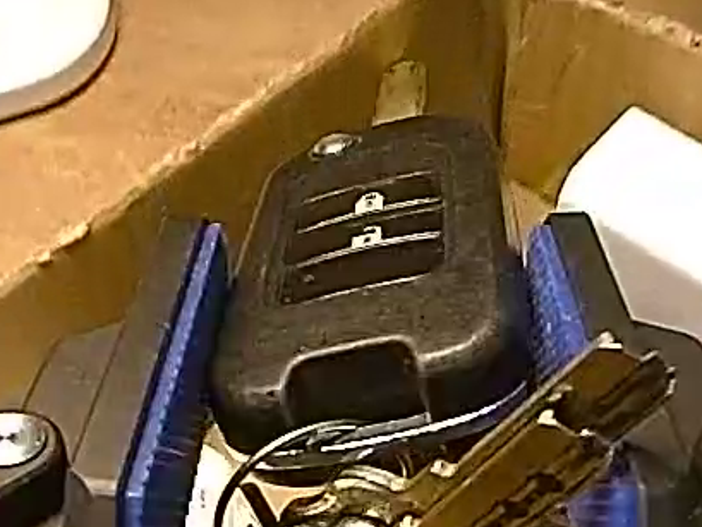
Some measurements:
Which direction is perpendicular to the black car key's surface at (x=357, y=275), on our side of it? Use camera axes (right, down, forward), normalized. (-0.19, -0.80, -0.57)
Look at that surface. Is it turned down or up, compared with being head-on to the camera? up
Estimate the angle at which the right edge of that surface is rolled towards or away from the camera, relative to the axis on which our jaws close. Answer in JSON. {"direction": "towards", "degrees": 10}
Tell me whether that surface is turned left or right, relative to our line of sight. left
